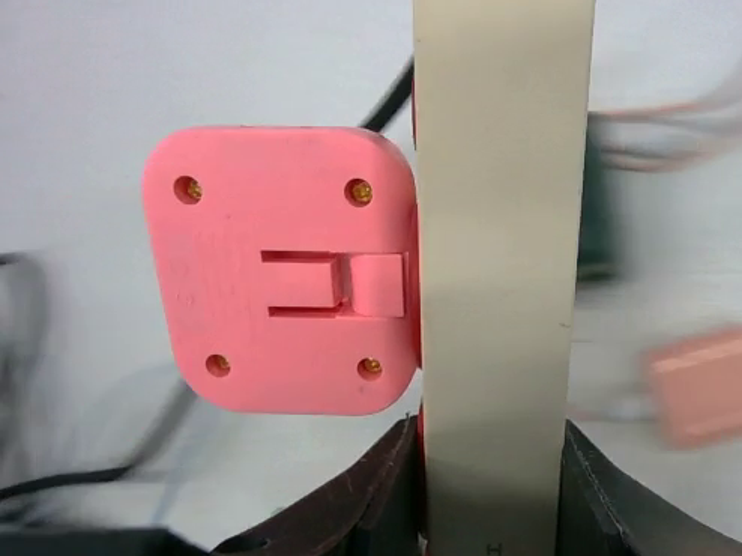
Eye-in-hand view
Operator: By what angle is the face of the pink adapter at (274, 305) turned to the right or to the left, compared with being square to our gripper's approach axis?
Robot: 0°
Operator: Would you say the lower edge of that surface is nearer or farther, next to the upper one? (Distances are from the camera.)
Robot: farther
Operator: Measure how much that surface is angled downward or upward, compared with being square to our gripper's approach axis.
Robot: upward by 25°
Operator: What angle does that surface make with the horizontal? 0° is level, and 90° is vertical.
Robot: 33°
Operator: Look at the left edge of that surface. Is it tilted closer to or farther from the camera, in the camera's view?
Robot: farther from the camera
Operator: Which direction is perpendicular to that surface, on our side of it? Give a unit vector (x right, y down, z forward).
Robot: [-0.20, 0.30, -0.93]
